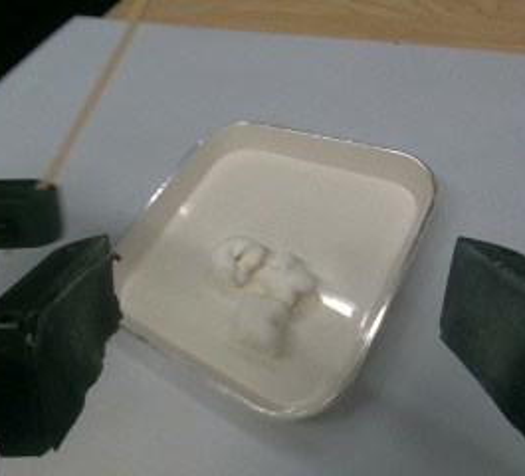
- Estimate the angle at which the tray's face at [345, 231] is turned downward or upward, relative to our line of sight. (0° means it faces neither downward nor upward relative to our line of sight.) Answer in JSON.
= {"direction": "up", "degrees": 36}
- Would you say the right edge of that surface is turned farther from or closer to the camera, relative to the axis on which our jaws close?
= Closer
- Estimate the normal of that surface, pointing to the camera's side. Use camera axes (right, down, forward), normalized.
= [-0.24, -0.57, -0.78]
